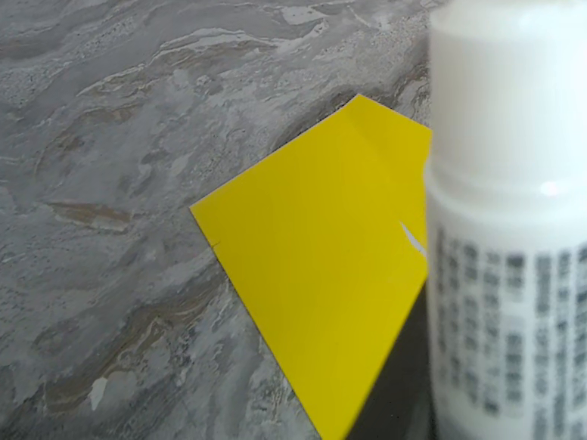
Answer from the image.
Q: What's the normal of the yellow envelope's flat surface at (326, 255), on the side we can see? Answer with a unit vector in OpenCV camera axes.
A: x=-0.15, y=-0.38, z=-0.91
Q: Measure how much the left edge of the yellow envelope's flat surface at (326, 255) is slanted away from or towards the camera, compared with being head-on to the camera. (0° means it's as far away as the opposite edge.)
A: 6° away
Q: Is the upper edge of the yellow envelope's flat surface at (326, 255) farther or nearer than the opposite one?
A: farther
